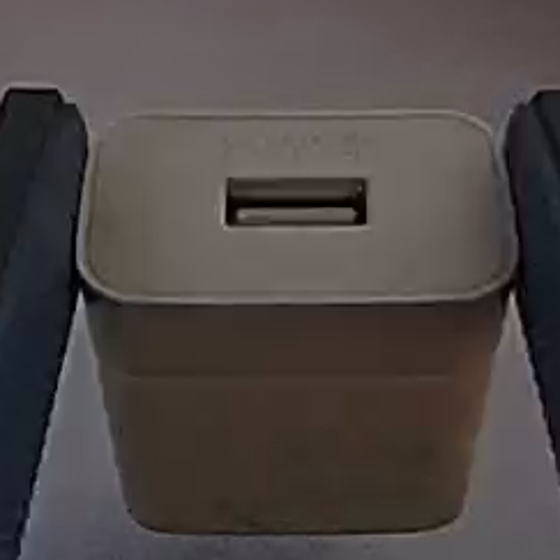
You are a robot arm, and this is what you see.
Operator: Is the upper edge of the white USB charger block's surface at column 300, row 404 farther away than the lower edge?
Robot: no
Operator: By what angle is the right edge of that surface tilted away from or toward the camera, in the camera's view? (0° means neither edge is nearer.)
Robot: away by 5 degrees
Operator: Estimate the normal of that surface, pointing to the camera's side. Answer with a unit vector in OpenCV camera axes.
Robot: [0.03, 0.78, -0.63]
